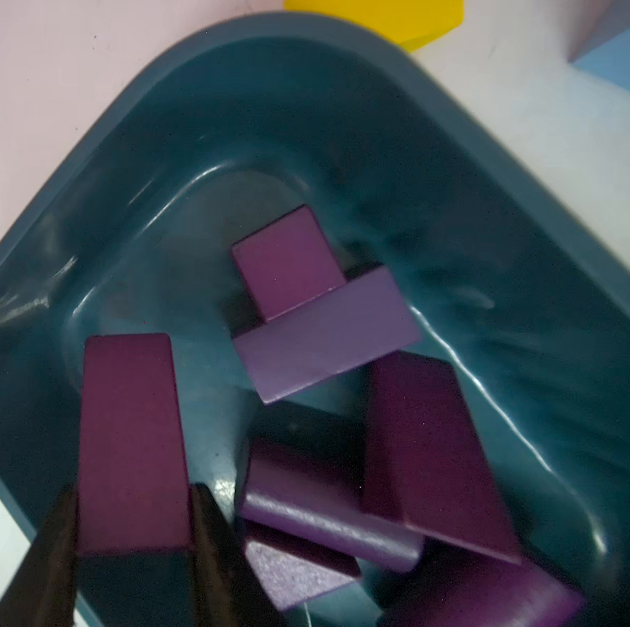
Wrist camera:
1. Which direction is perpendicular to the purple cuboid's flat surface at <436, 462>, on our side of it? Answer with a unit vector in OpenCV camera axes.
[0.27, -0.62, -0.74]
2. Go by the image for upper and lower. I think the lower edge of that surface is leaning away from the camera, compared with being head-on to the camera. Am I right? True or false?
false
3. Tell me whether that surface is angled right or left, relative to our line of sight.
right
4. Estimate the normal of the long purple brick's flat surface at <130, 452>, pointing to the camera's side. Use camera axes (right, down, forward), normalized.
[0.27, -0.60, -0.75]
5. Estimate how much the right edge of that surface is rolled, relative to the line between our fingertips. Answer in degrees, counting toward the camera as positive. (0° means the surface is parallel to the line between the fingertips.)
6
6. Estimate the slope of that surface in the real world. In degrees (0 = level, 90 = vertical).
44°
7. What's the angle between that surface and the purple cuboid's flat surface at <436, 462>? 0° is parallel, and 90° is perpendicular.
1°
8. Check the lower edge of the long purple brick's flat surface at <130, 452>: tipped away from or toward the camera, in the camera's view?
toward the camera
